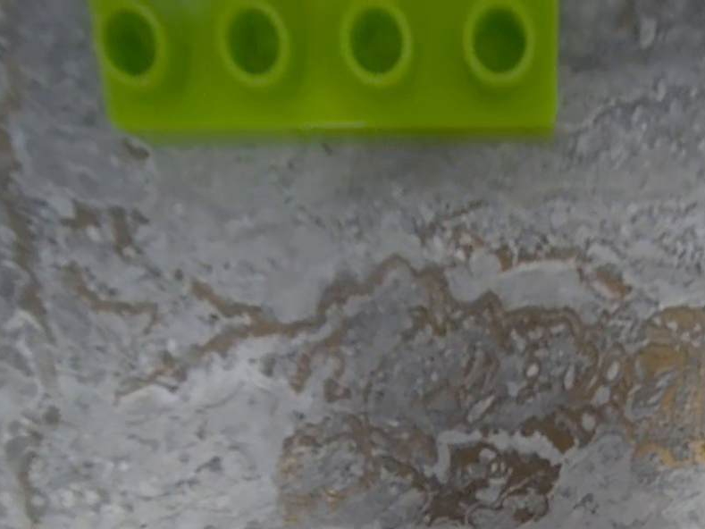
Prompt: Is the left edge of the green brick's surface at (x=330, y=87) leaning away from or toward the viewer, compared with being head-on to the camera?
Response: Away.

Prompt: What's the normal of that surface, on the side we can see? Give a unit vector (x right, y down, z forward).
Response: (-0.28, -0.01, -0.96)

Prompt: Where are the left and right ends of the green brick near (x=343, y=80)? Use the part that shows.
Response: (x=99, y=84) and (x=556, y=77)

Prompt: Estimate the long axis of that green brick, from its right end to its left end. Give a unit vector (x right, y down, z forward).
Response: (-0.96, 0.06, 0.28)

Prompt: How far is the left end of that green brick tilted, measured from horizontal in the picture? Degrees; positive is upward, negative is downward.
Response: -1

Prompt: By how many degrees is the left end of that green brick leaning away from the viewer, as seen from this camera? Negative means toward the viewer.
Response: 16

